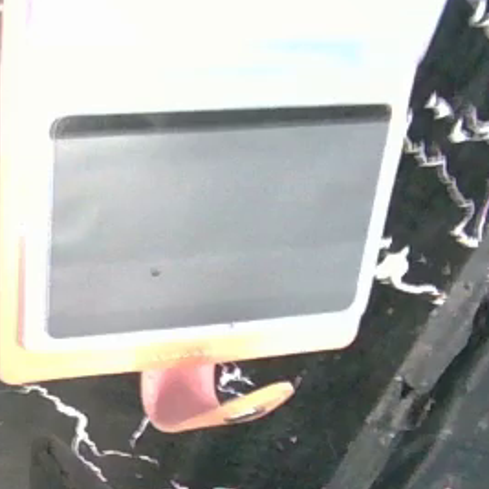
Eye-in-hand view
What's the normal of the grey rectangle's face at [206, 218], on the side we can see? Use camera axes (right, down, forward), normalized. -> x=0.50, y=0.36, z=-0.79
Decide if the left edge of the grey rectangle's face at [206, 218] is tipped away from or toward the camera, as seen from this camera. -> toward
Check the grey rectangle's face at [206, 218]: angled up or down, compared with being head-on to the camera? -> down
